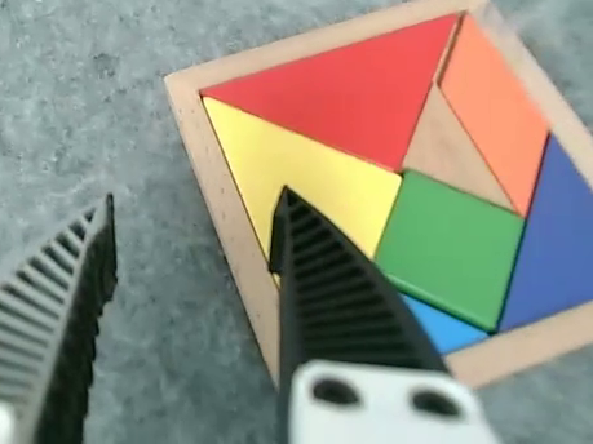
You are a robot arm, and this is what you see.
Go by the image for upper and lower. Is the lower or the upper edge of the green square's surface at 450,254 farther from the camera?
The upper edge.

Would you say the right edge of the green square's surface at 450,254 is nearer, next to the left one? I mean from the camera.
No.

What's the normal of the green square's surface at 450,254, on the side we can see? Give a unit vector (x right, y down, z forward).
[0.13, -0.32, -0.94]

